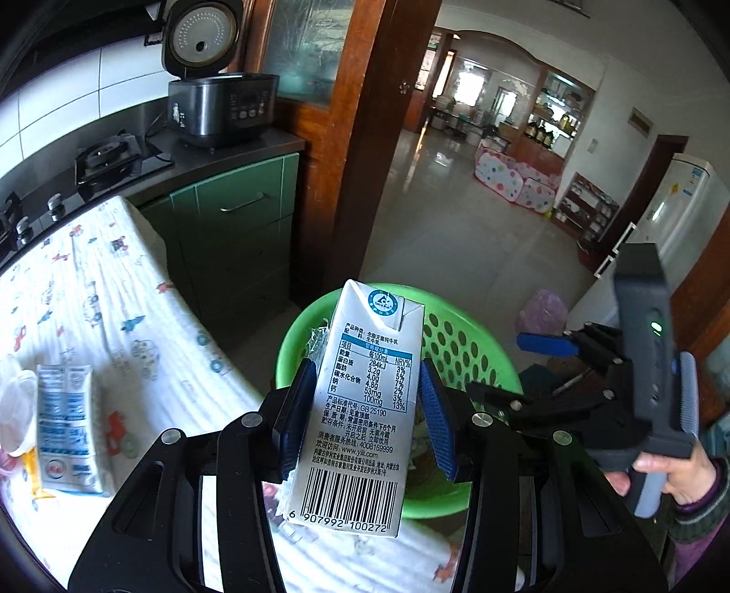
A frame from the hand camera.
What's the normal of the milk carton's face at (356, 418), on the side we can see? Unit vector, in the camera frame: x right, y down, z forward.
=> (0.31, -0.56, -0.77)
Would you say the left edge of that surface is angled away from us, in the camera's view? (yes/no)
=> no
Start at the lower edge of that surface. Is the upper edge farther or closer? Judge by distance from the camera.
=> farther
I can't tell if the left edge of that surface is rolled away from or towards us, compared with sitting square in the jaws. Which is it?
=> towards us
